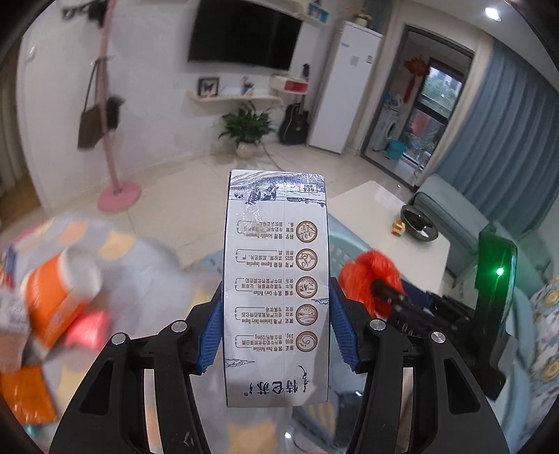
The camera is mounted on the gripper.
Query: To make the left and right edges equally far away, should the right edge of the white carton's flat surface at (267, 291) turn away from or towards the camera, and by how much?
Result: Turn it towards the camera by 5 degrees
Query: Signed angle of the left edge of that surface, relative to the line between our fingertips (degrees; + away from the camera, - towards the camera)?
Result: -7
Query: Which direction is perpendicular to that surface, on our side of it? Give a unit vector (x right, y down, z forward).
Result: x=0.14, y=-0.31, z=-0.94
